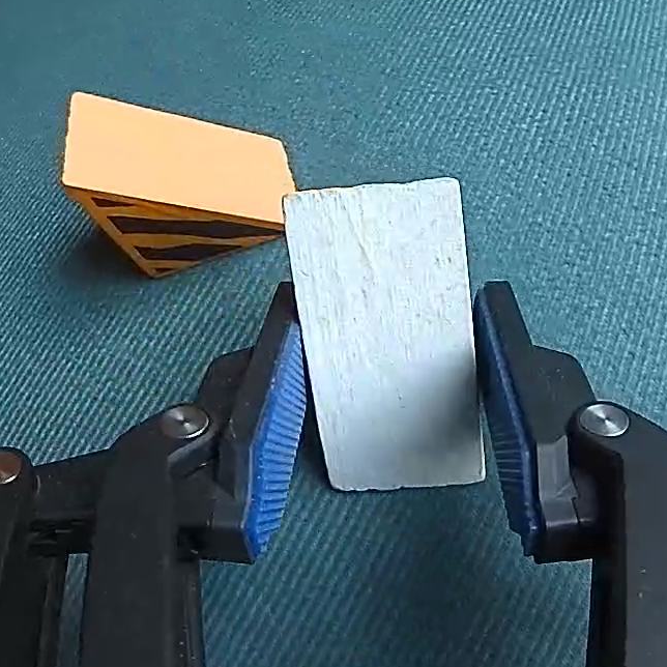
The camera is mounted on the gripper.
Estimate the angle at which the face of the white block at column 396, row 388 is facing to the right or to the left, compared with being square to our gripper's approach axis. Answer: 3° to the left
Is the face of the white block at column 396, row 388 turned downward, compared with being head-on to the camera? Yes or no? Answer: yes
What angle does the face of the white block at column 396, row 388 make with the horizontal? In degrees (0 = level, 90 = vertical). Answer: 47°
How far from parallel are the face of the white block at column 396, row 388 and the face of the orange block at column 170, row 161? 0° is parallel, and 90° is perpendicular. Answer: 68°
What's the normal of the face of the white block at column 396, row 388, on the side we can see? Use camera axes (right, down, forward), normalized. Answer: (-0.14, 0.42, -0.90)
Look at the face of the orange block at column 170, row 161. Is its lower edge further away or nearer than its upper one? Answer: nearer
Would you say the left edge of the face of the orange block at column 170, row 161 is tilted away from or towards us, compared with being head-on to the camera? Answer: towards us
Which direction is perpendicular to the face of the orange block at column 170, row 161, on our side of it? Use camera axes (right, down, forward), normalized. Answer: (0.50, -0.47, -0.72)
